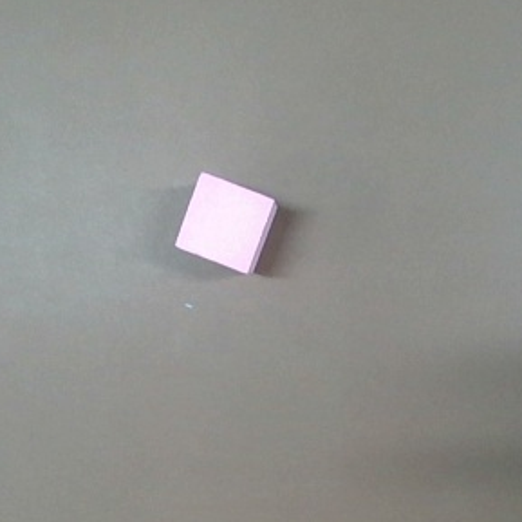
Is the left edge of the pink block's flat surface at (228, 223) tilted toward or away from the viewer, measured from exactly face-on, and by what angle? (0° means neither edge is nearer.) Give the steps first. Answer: Normal (right, down, forward): [-0.09, -0.02, -1.00]
Result: Away by 8 deg.
